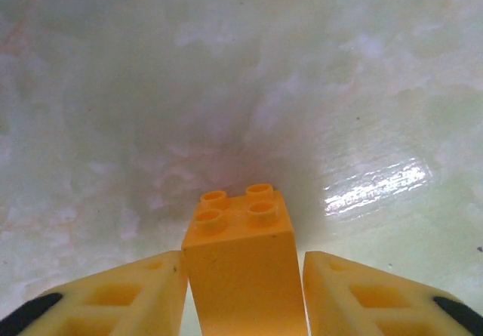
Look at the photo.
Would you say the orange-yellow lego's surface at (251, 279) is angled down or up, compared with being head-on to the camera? down
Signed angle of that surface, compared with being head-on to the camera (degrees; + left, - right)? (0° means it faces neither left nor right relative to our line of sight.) -1
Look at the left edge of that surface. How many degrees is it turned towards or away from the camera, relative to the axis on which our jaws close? towards by 1°
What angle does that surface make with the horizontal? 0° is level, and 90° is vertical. 2°
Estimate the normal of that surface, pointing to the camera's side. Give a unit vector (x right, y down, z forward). x=-0.01, y=0.24, z=-0.97
